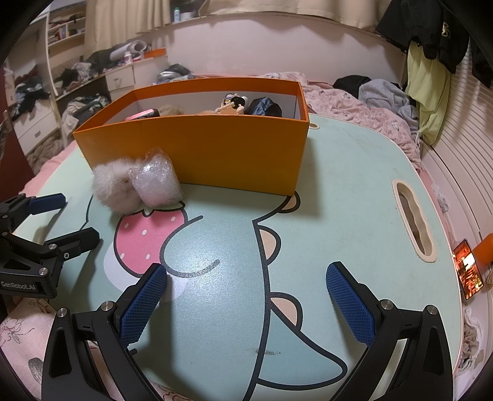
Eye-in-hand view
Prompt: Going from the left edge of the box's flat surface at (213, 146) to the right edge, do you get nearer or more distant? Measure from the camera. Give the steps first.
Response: Normal (right, down, forward): [-0.18, 0.76, -0.62]
Result: nearer

